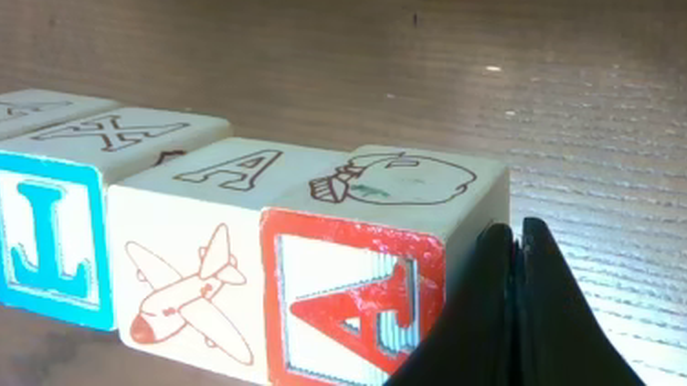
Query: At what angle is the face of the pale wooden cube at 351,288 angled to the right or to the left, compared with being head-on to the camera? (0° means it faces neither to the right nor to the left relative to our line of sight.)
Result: 31° left.
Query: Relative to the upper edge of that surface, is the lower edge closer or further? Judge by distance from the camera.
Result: Further.
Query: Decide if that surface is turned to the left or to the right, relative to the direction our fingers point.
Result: Left.
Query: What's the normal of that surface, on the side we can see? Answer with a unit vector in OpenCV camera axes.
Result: x=-0.48, y=0.34, z=-0.81
